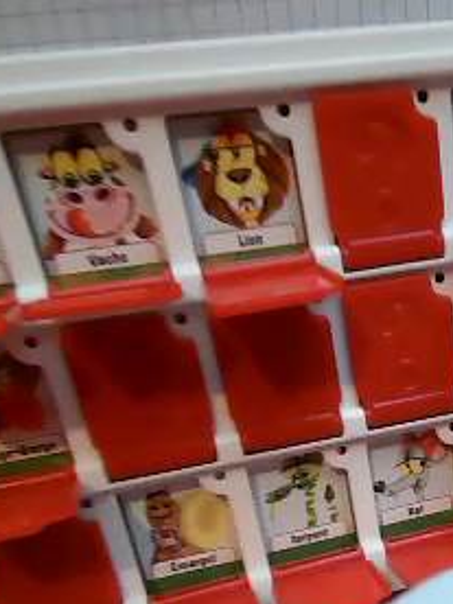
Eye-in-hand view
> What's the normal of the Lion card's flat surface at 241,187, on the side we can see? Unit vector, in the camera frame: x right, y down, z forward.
(0.08, 0.20, -0.98)
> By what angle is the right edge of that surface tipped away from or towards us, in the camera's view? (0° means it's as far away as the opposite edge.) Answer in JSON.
{"direction": "away", "degrees": 6}
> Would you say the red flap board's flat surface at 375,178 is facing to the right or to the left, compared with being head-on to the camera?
right
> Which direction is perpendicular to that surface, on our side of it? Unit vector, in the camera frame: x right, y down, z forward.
(0.09, 0.15, -0.98)
